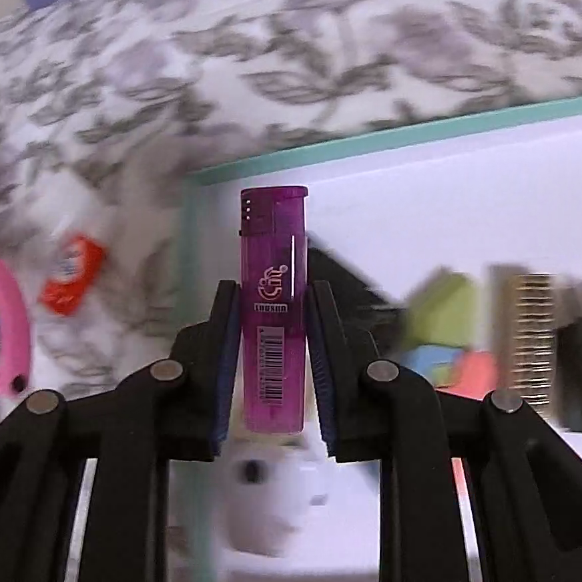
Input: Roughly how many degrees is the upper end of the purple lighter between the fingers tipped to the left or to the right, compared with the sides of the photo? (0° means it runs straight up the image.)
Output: left by 1°
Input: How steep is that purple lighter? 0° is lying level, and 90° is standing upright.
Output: 13°
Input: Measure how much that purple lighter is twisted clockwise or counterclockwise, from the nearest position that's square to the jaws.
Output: CCW by 1°
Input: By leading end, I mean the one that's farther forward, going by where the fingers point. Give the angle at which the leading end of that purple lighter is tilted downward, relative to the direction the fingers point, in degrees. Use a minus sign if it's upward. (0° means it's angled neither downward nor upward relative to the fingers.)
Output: -61
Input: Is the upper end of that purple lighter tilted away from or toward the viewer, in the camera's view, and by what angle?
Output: toward by 4°
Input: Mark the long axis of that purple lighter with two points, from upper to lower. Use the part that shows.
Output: <273, 185> and <275, 434>
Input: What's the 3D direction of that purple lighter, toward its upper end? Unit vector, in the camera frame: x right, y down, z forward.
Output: x=-0.02, y=-1.00, z=-0.02
